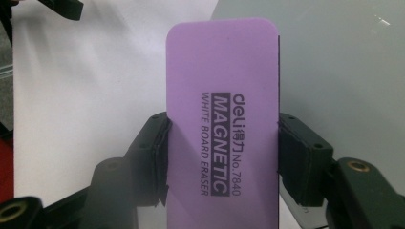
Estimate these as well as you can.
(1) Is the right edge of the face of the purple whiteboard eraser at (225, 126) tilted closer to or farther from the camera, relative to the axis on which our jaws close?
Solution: Closer
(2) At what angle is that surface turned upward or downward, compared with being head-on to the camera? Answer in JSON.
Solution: {"direction": "down", "degrees": 4}
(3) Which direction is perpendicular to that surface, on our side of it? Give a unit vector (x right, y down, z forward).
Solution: [-0.14, 0.02, -0.99]
